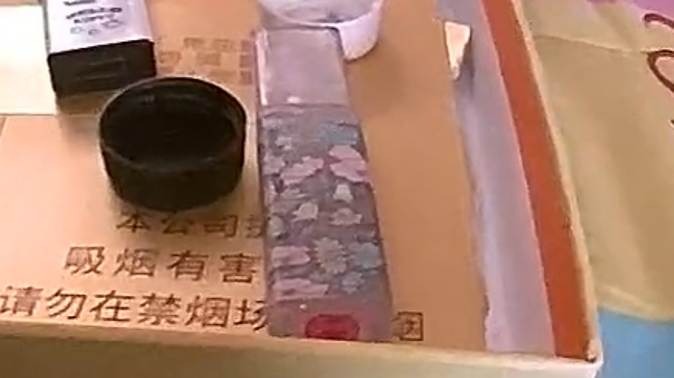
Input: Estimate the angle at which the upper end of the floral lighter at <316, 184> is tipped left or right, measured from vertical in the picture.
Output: 9° left
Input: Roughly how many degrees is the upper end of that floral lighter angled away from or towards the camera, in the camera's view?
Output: 50° away
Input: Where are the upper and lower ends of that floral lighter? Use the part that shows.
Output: <289, 24> and <337, 345>
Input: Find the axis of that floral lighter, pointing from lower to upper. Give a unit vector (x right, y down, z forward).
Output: (-0.11, -0.67, 0.74)
